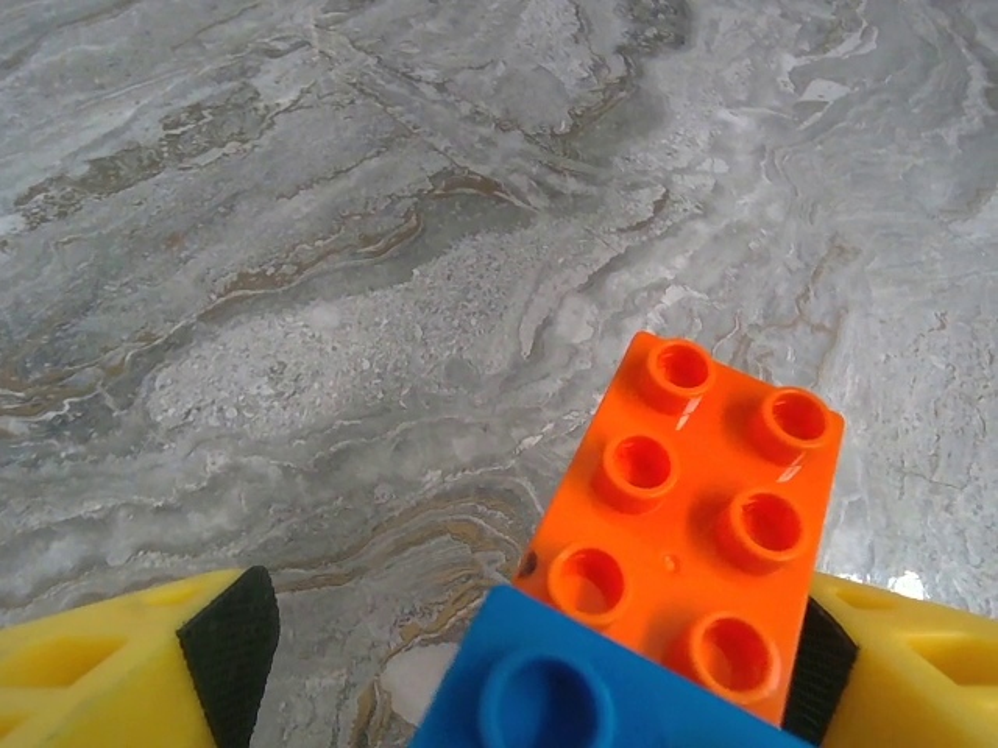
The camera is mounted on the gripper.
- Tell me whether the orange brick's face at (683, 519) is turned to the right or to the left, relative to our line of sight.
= right
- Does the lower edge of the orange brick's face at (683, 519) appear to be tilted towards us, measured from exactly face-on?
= yes
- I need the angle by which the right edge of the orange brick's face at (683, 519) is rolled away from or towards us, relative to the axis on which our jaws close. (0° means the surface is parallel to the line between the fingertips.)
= 6° away
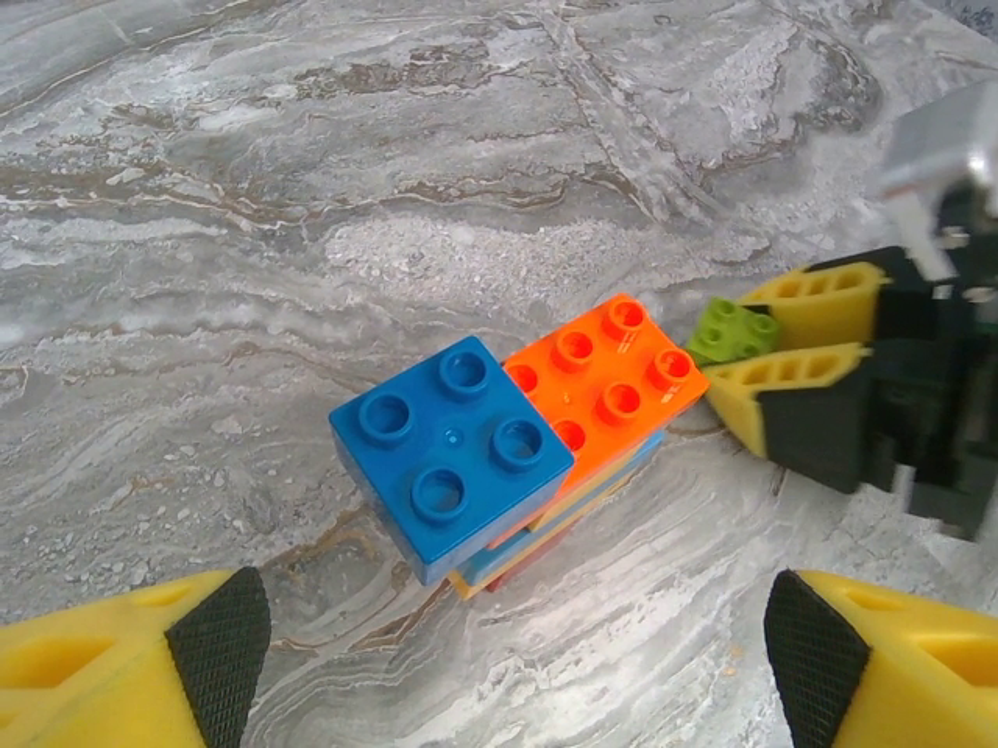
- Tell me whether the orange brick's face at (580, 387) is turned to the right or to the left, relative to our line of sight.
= right
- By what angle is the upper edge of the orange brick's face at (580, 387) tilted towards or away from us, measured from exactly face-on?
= 28° away
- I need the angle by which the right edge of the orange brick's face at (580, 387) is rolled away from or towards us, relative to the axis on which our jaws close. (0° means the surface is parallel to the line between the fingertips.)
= 11° away
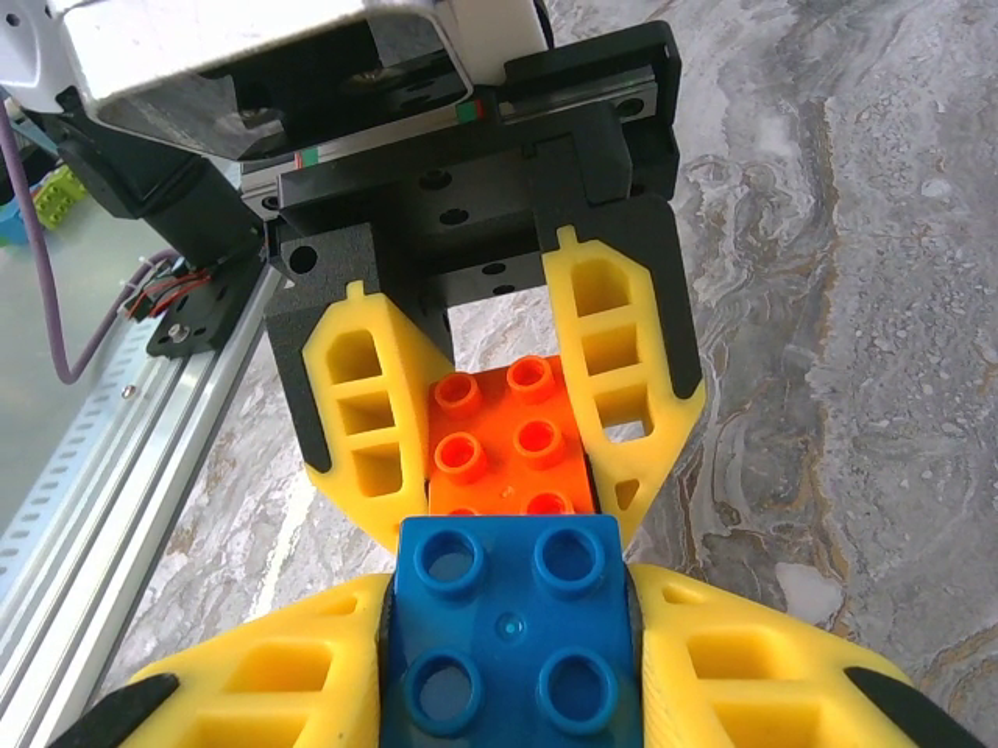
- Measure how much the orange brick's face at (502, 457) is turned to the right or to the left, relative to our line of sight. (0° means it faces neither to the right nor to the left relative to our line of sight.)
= 15° left
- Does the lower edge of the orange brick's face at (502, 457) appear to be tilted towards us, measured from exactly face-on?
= yes
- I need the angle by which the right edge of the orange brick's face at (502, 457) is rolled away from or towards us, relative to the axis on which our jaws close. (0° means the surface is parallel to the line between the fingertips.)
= 12° towards
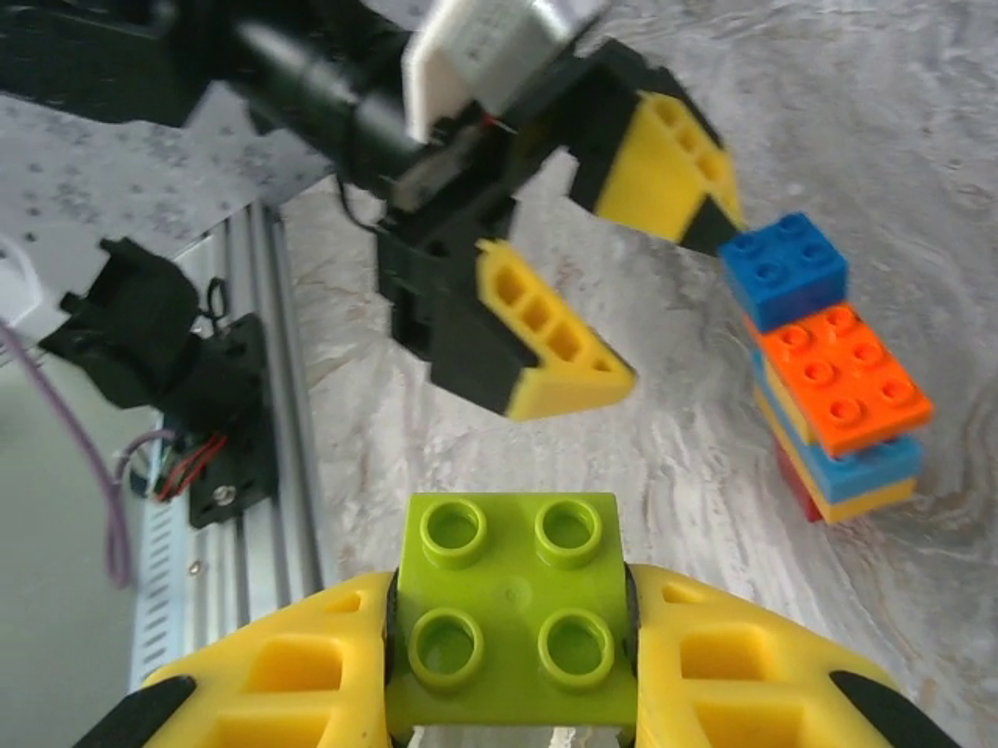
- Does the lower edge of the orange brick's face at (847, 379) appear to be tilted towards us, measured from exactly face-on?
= yes
